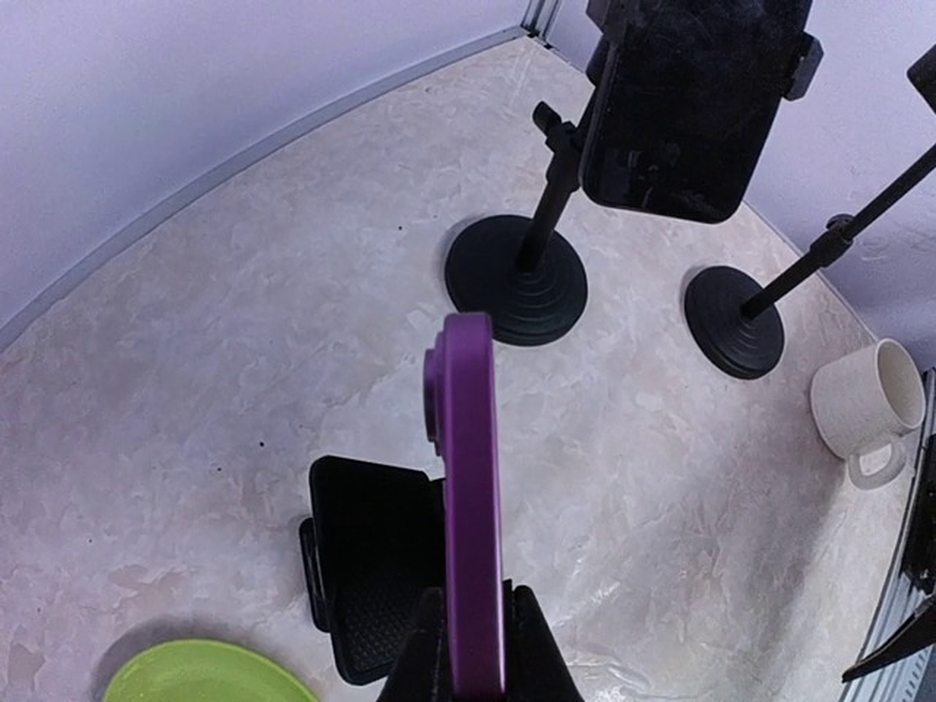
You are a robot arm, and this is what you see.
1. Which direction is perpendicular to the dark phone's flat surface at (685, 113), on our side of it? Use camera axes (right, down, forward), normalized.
x=0.09, y=0.67, z=-0.73
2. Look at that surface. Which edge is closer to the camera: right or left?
Left.
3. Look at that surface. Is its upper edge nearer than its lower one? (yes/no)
Yes.
